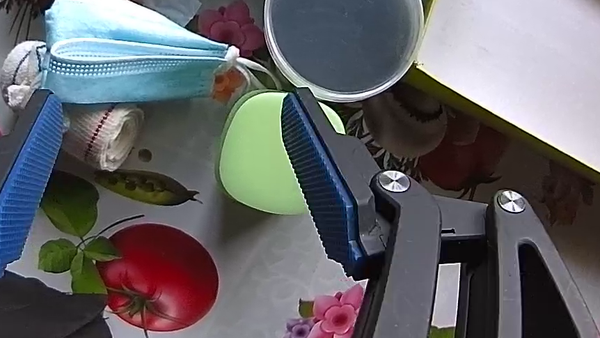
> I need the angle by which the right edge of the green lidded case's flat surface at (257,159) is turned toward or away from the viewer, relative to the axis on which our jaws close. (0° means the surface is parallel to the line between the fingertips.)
toward by 13 degrees
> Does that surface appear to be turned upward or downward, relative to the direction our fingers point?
up
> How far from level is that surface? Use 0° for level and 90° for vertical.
1 degree
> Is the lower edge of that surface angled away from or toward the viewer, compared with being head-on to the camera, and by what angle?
away by 3 degrees
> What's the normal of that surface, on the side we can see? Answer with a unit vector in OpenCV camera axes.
(0.09, 0.07, -0.99)
